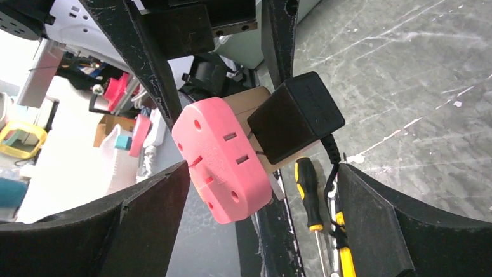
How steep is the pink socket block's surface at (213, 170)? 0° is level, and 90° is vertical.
38°.
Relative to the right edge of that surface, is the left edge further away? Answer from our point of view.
Yes.
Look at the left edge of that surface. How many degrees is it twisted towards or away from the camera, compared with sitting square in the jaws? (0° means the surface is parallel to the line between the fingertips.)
Away by 44°.
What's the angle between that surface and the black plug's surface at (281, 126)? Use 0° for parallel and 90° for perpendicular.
2°.
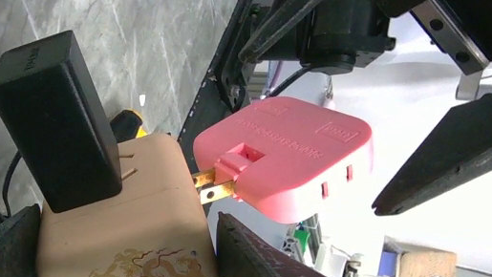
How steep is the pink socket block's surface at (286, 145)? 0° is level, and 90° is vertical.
86°.
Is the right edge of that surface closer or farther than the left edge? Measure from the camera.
Closer.
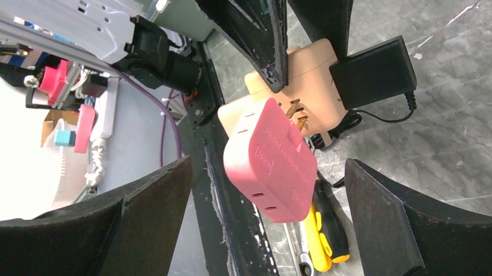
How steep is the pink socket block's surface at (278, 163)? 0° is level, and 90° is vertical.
86°.
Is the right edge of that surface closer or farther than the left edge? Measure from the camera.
Farther.
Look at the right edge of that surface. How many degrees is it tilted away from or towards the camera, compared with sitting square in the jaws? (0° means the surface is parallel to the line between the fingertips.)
Away by 55°.
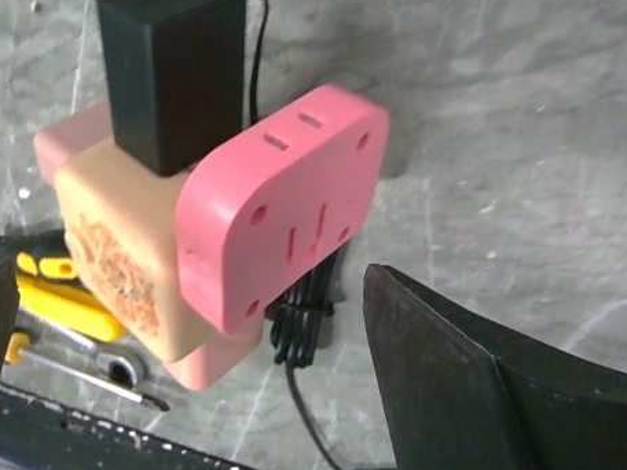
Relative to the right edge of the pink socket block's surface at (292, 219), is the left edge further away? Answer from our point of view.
No.
